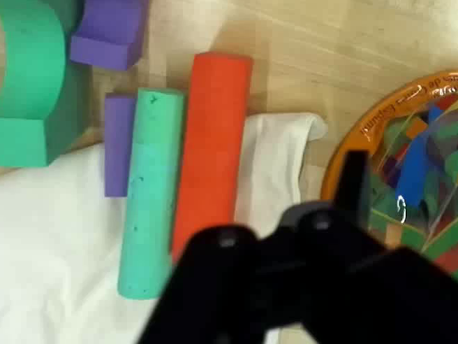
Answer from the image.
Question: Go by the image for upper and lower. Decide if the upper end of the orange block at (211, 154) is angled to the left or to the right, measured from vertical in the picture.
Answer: Right

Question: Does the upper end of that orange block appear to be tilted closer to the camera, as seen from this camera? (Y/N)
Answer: Y

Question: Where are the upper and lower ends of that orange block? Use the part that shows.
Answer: (225, 52) and (196, 260)

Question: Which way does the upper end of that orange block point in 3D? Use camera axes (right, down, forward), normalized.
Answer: (0.12, -0.97, -0.20)

